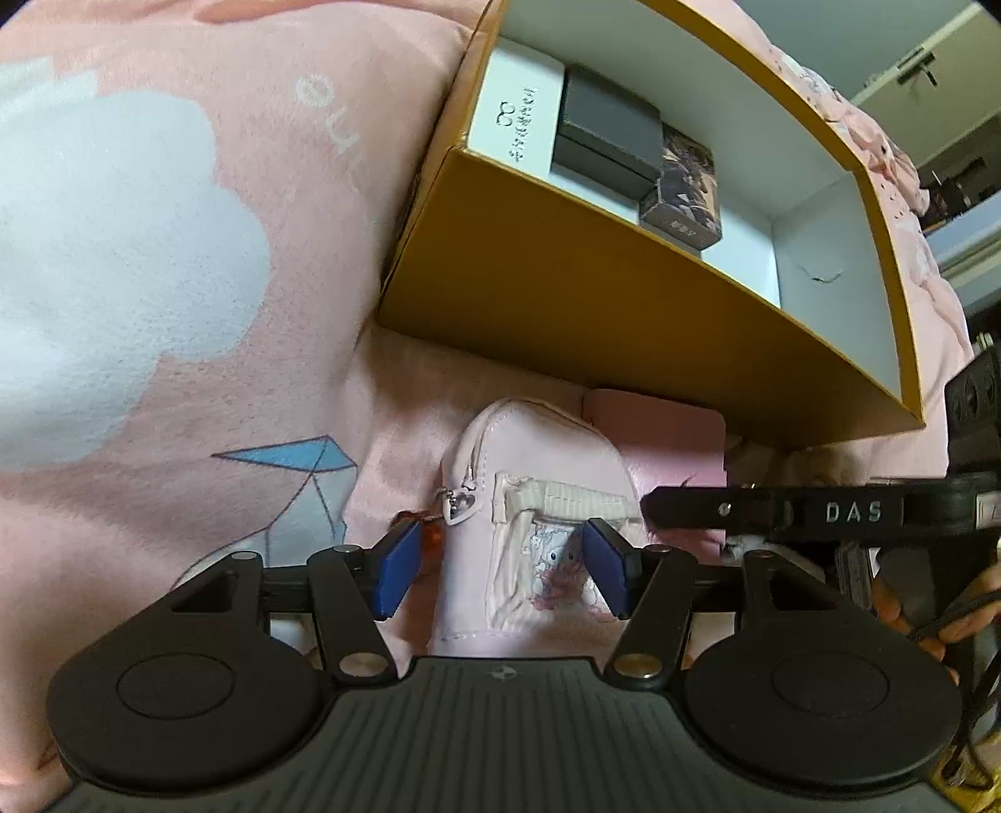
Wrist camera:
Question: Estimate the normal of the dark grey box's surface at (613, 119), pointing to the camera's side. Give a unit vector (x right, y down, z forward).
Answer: [0.36, -0.16, -0.92]

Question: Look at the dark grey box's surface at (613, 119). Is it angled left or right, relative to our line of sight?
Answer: right

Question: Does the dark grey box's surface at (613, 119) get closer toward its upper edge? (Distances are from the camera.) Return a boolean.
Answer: false

